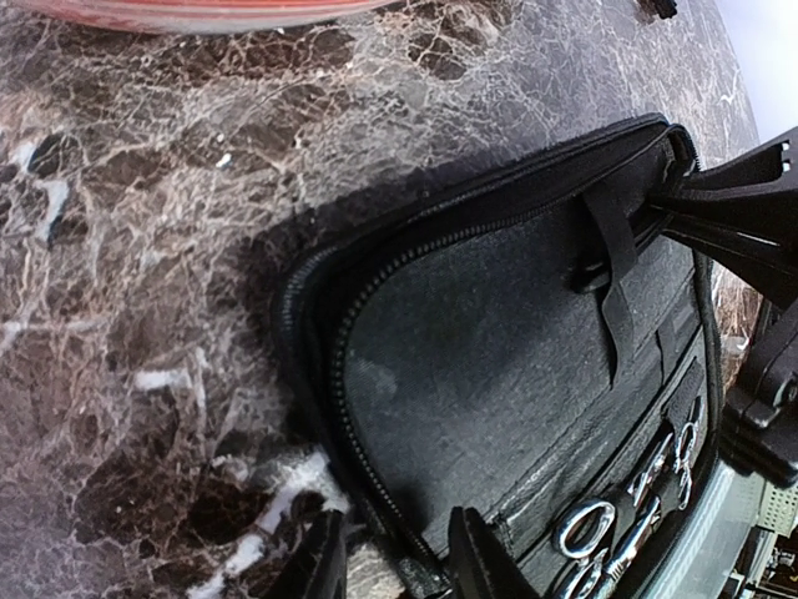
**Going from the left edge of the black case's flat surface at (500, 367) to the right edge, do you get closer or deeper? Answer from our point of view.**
deeper

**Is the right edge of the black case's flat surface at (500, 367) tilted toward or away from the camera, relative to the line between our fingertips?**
away

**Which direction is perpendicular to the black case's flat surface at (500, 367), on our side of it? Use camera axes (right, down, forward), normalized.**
[0.54, 0.02, -0.84]

